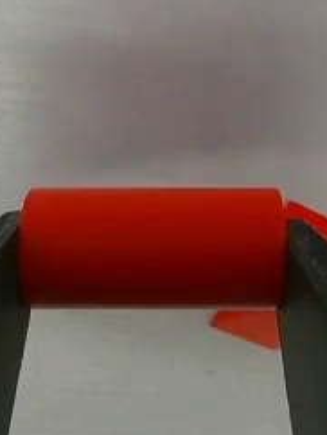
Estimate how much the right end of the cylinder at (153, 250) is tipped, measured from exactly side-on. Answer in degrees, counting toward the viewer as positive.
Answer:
3
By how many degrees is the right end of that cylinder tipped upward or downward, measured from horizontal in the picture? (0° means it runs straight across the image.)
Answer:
Downward by 1°.
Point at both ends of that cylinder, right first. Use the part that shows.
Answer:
(285, 251) and (18, 248)
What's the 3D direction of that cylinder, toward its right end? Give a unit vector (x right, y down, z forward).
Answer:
(1.00, 0.01, -0.04)
